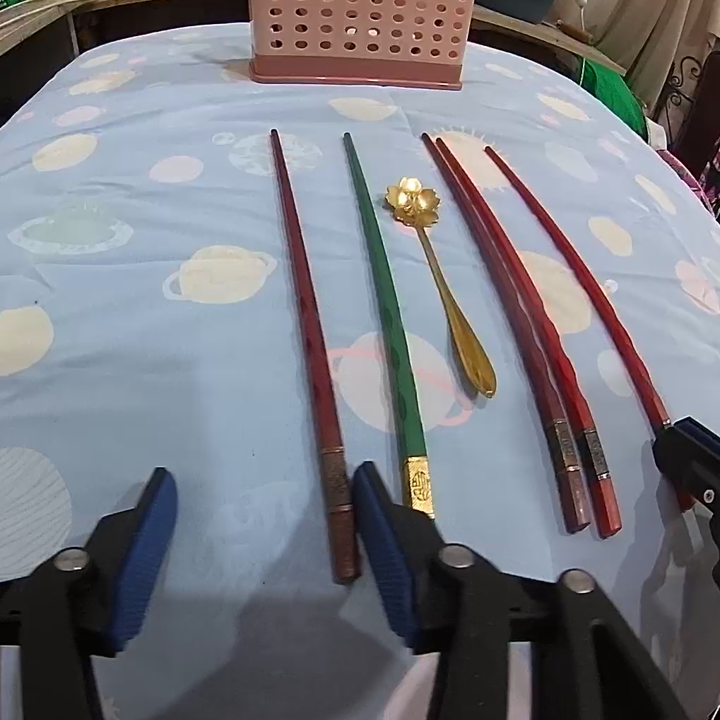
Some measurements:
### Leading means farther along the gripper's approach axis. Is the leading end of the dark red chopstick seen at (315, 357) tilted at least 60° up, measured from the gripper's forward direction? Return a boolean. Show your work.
Ends: upper (272, 130); lower (348, 584)
Axis, lower to upper (right, down, forward): [-0.19, -0.83, 0.52]
Fingers: [-0.23, -0.26, 0.94]
Result: False

